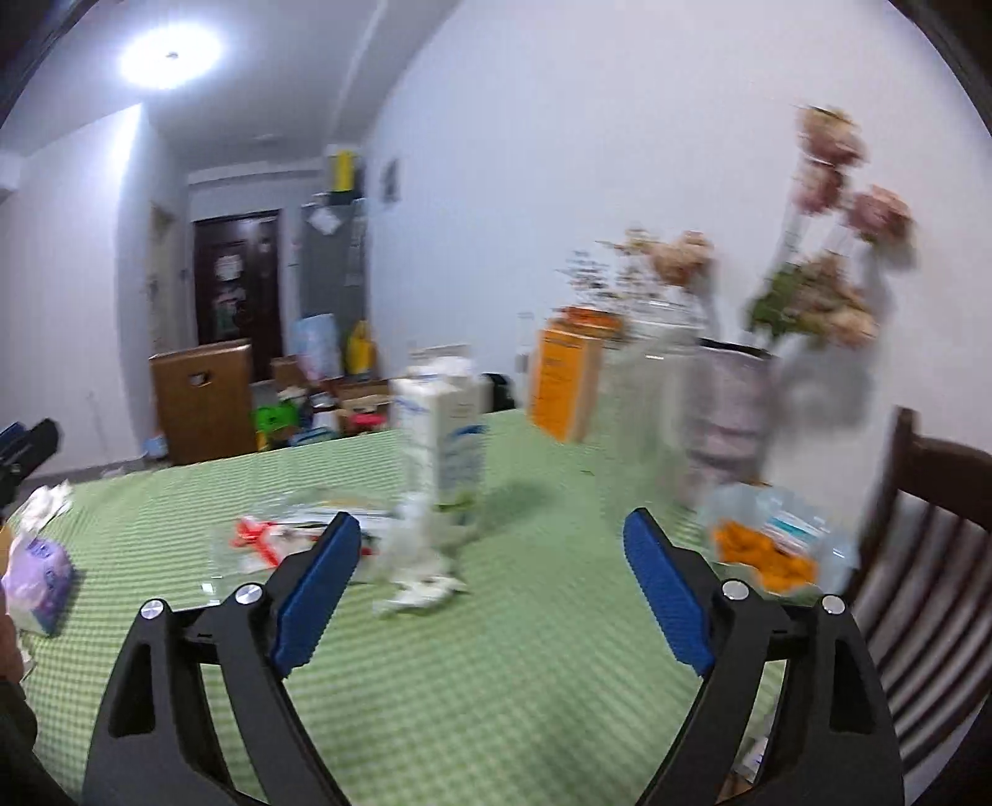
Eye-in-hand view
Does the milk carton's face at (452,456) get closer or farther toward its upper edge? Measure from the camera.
closer
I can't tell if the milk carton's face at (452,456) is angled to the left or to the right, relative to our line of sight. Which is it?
right
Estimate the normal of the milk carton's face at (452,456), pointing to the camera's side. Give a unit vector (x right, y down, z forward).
x=0.64, y=0.27, z=-0.72
